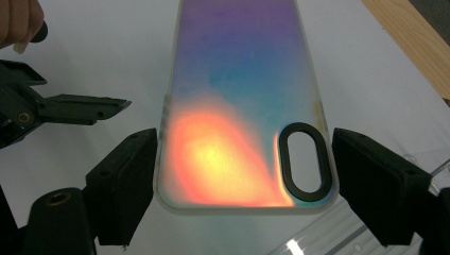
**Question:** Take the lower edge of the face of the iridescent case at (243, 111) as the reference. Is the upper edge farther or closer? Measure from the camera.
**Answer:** Farther.

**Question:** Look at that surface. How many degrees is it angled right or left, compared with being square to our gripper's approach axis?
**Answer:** 1 degree left.

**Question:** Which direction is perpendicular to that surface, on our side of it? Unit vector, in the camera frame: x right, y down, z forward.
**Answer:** [-0.01, -0.46, -0.89]

